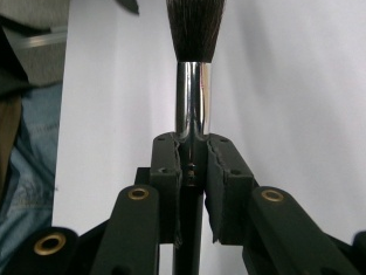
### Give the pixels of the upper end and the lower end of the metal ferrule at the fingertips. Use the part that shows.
x=195, y=62 and x=191, y=184

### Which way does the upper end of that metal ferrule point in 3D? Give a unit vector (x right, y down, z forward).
[0.03, -1.00, -0.07]

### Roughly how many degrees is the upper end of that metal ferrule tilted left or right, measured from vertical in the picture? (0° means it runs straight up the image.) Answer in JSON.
{"direction": "right", "degrees": 2}

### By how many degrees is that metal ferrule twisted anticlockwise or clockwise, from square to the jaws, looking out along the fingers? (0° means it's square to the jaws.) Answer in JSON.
{"direction": "clockwise", "degrees": 1}

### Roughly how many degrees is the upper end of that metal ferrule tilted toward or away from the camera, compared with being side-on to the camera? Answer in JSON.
{"direction": "toward", "degrees": 1}

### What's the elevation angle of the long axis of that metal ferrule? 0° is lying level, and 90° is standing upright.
29 degrees.

